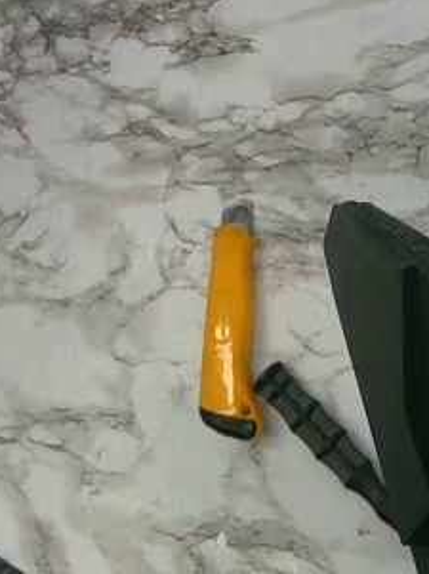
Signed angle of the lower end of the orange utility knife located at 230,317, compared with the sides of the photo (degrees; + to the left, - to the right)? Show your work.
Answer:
Ends: lower 224,438; upper 235,204
Result: 3
